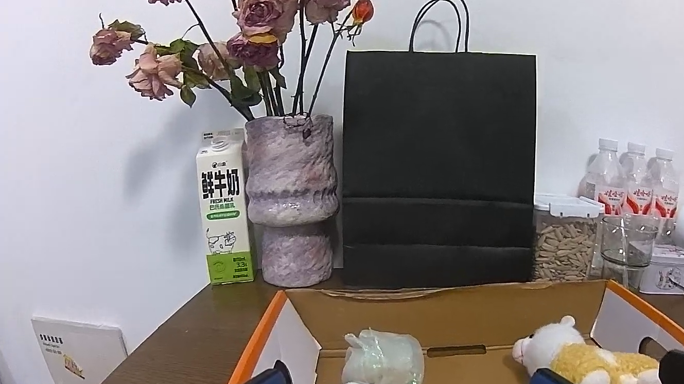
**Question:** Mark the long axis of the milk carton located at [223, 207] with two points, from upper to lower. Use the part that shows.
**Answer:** [217, 130] and [234, 283]

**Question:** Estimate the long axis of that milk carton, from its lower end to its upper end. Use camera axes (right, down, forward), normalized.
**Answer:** x=-0.06, y=-0.99, z=-0.10

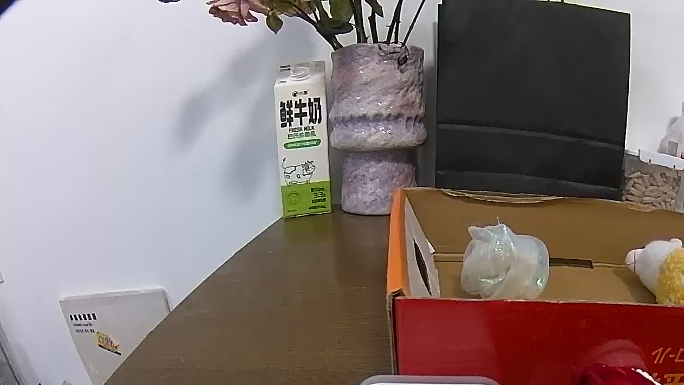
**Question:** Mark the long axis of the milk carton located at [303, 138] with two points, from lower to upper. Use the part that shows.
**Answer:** [310, 214] and [298, 62]

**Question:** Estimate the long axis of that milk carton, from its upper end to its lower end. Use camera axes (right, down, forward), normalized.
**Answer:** x=0.10, y=0.98, z=0.16

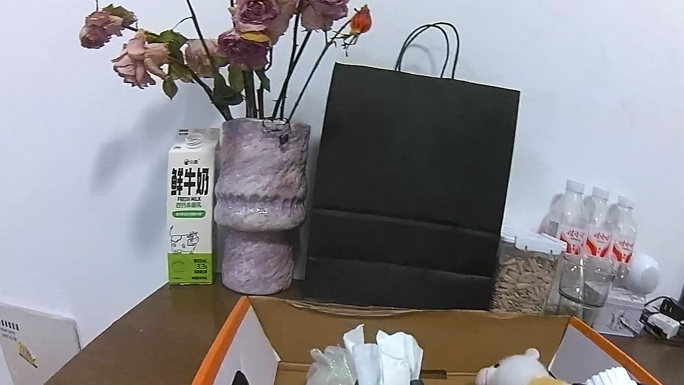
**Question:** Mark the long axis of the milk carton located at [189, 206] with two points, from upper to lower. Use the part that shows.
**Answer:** [193, 128] and [191, 285]

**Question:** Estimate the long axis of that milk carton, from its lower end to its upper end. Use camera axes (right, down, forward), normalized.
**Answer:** x=0.08, y=-1.00, z=-0.05

